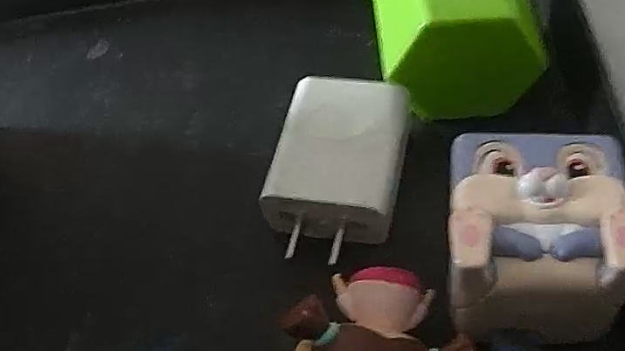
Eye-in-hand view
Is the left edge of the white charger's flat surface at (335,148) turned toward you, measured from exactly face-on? Nope
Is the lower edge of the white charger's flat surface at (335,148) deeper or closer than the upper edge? Closer
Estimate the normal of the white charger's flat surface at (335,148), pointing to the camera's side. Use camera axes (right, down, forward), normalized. (-0.16, -0.58, -0.80)
